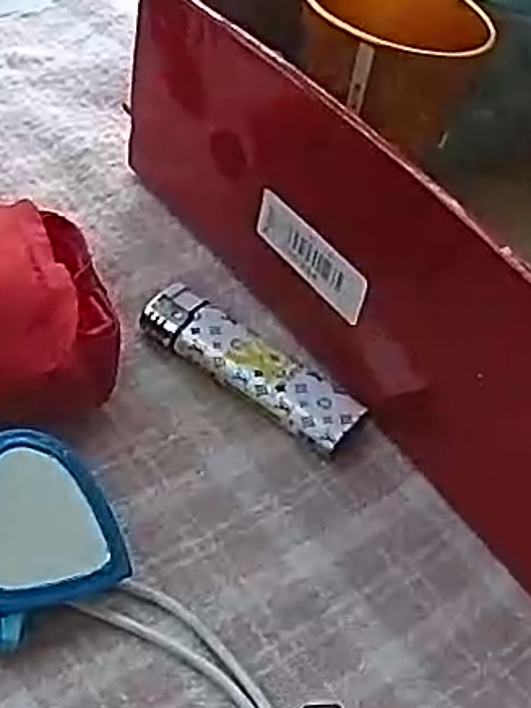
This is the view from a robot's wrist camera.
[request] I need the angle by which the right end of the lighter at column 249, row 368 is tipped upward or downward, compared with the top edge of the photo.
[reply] 34 deg downward
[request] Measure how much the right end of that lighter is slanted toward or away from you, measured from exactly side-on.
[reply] 19 deg toward me
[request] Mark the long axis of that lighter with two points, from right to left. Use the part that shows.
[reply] column 351, row 438 and column 147, row 299
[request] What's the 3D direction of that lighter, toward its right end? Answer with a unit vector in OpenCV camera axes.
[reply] (0.79, 0.53, -0.32)
